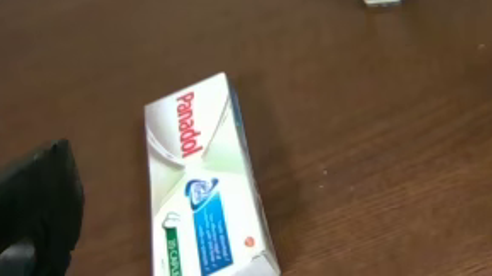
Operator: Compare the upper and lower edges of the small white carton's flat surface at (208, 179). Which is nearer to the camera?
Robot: the lower edge
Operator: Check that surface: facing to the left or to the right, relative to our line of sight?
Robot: to the left
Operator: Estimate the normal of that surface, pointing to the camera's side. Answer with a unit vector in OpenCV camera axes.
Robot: x=-0.38, y=-0.59, z=-0.72
